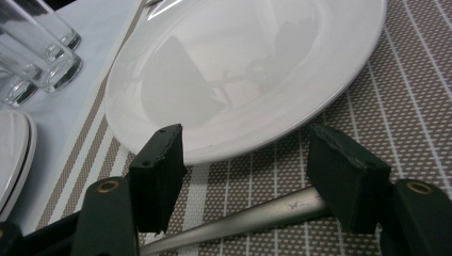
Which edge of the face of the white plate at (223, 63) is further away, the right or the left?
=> left
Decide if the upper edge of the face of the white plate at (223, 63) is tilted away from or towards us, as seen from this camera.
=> away
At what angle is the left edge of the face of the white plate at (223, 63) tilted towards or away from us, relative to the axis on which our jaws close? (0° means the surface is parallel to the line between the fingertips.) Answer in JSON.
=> {"direction": "away", "degrees": 24}
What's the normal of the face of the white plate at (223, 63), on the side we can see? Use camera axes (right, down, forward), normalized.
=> (-0.40, -0.49, -0.77)
